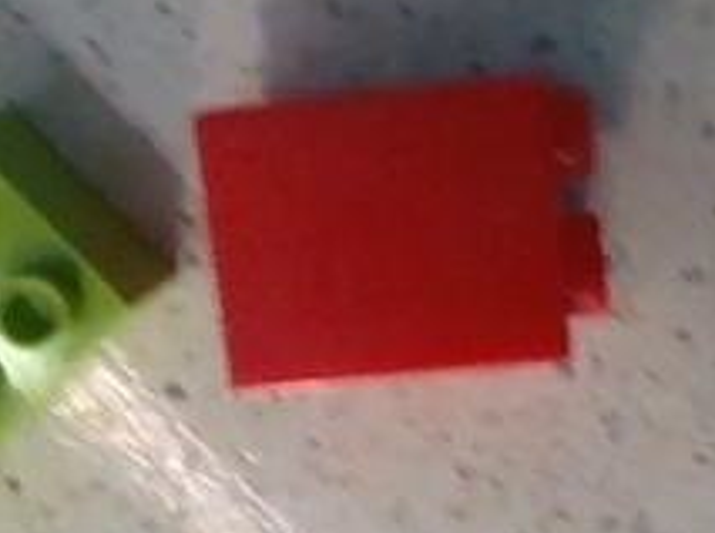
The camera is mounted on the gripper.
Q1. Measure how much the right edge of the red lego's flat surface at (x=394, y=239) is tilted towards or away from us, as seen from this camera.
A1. Towards by 7 degrees

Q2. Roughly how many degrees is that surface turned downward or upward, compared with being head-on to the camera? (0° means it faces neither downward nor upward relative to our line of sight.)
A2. Down by 8 degrees

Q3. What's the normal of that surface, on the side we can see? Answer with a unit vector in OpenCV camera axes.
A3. (-0.15, 0.16, -0.97)

